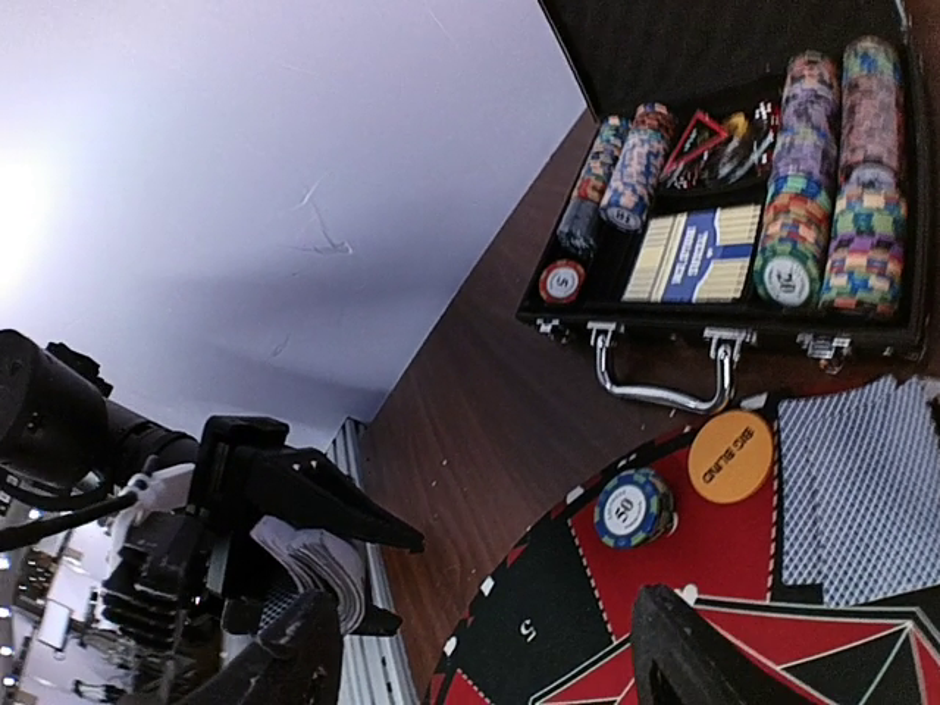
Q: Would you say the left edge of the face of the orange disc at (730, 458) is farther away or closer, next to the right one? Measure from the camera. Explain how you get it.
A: Normal (right, down, forward): [-0.78, -0.40, -0.48]
Result: farther away
